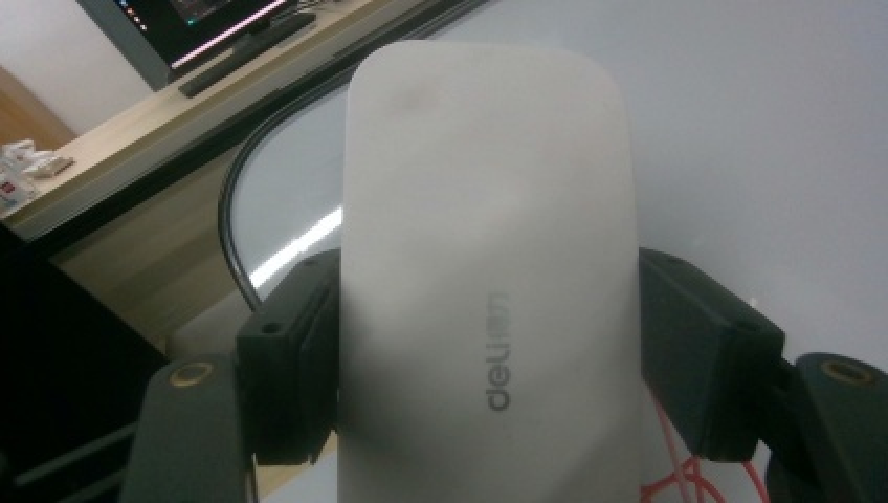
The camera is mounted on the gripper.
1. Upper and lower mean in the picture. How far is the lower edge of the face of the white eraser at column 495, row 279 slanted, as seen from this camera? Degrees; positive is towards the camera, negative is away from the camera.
4
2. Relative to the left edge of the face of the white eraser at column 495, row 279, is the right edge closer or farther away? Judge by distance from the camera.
farther away
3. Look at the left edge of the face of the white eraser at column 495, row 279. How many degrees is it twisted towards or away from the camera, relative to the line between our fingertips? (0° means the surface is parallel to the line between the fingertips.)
towards by 6°
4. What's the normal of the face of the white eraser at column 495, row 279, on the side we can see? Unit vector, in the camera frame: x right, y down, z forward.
[0.11, -0.14, -0.98]
